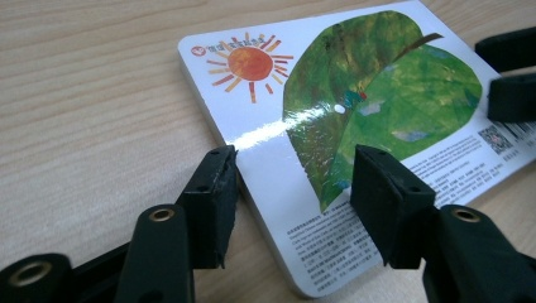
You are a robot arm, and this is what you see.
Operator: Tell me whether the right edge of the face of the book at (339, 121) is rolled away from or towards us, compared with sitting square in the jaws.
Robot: away
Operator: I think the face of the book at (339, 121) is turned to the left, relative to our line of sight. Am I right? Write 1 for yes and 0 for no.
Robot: 0
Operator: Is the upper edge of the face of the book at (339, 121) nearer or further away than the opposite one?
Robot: further away
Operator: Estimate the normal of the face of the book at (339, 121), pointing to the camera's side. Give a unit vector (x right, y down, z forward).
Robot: x=0.18, y=-0.46, z=-0.87
